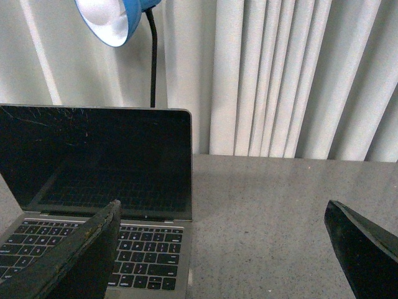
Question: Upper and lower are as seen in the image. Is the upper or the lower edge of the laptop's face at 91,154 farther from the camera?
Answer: Lower.

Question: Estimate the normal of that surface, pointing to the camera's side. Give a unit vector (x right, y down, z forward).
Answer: x=-0.05, y=0.60, z=-0.80

